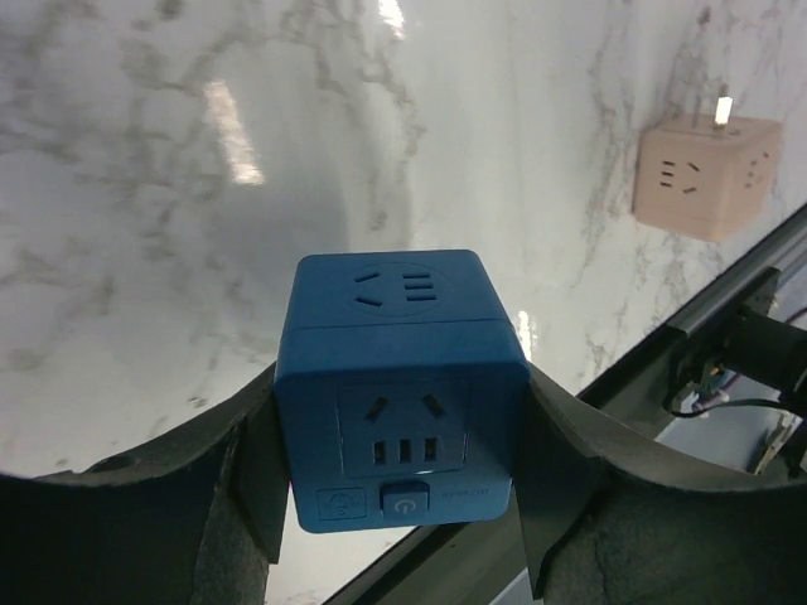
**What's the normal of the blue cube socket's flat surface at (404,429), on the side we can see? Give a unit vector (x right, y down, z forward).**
(0.11, 0.47, -0.87)

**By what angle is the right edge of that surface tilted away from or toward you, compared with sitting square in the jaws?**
away by 7 degrees

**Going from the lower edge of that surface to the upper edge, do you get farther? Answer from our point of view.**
no

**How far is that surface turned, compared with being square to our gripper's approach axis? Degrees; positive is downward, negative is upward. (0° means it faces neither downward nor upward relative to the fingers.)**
-22

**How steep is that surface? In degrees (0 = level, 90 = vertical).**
29 degrees

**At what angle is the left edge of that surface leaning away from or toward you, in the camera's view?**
toward by 9 degrees

